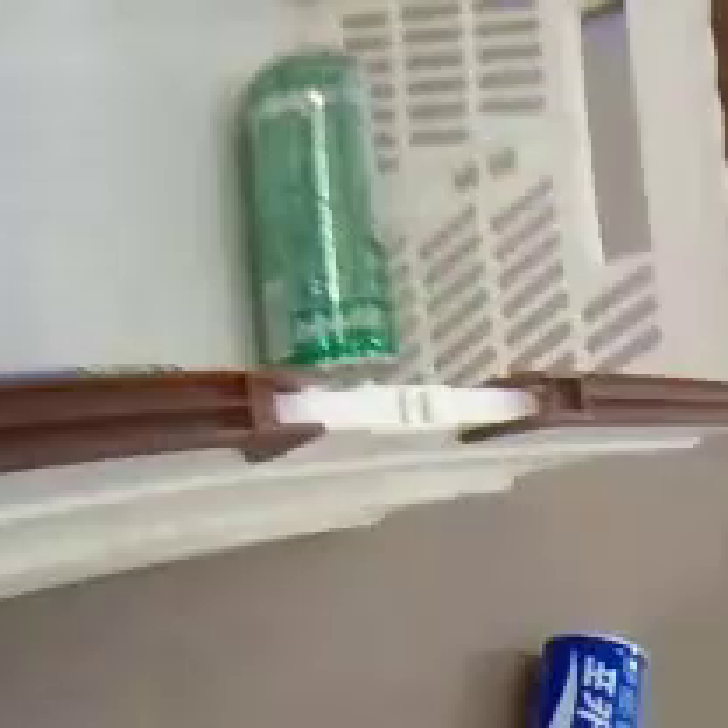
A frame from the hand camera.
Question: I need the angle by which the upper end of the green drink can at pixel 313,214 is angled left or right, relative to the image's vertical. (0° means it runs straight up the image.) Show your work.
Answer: Ends: upper 296,53; lower 338,376
Result: Left by 7 degrees

